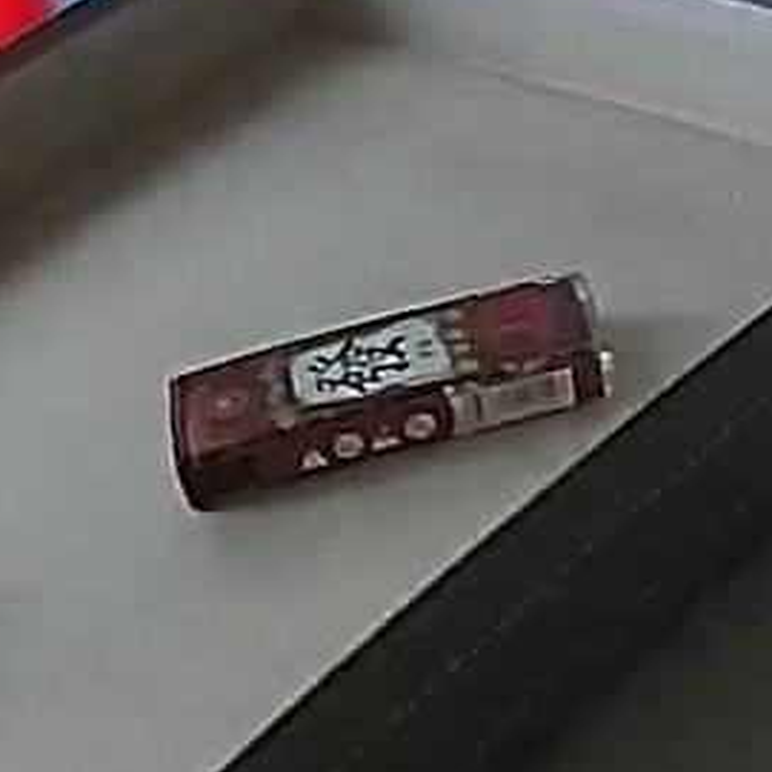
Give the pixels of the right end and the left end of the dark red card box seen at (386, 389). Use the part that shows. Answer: (605, 332) and (169, 453)
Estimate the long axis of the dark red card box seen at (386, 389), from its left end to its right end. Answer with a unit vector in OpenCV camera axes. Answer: x=0.97, y=-0.26, z=-0.01
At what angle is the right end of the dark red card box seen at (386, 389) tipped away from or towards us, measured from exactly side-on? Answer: 1 degree towards us
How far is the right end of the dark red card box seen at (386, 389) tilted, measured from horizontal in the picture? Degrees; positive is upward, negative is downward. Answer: 15
